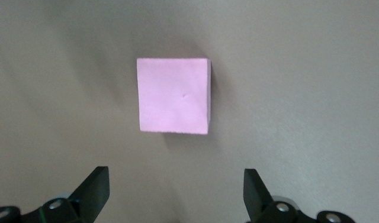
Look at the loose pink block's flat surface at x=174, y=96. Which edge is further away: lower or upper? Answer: Lower.
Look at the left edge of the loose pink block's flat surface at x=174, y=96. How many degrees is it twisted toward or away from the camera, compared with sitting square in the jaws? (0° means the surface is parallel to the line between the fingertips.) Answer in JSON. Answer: {"direction": "away", "degrees": 7}
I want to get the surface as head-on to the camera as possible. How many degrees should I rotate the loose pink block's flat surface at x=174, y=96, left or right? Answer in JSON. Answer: {"turn": "right", "degrees": 11}
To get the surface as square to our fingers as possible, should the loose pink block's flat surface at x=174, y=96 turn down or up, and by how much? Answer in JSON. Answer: {"turn": "up", "degrees": 3}
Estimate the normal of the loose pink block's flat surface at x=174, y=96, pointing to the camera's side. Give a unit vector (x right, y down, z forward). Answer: (-0.13, 0.21, -0.97)
